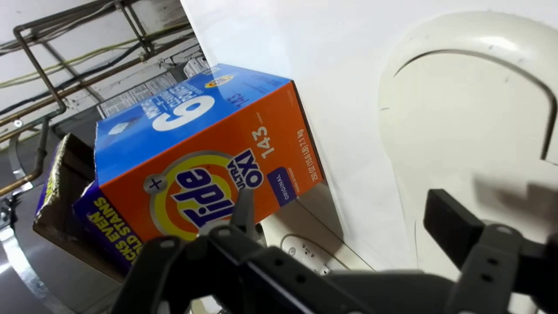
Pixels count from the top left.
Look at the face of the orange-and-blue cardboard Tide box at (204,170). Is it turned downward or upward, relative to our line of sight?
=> down
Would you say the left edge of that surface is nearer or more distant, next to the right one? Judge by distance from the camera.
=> nearer
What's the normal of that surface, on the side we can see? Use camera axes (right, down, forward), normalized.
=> (0.47, 0.28, -0.83)
